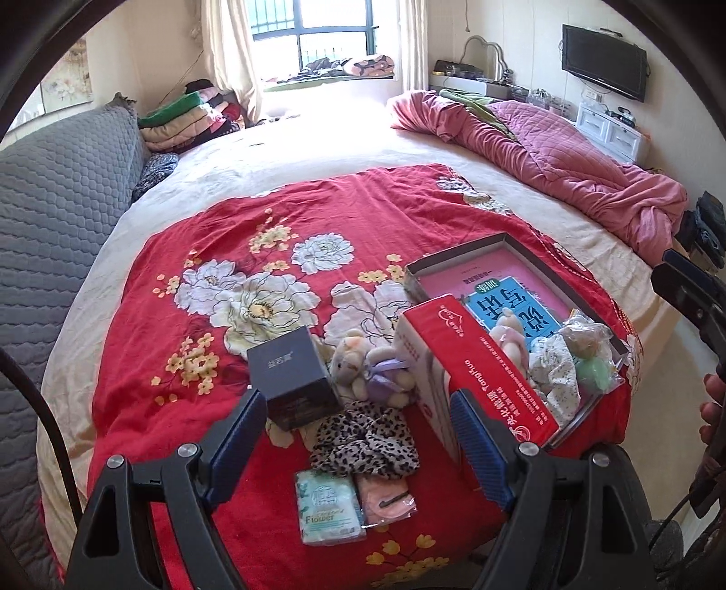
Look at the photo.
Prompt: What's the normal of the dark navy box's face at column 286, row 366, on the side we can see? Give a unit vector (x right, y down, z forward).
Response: (-0.16, -0.72, -0.67)

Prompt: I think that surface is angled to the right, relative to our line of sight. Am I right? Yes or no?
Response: No.

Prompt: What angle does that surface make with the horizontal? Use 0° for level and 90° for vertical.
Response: 8 degrees.

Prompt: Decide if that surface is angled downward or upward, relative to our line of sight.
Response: Up.

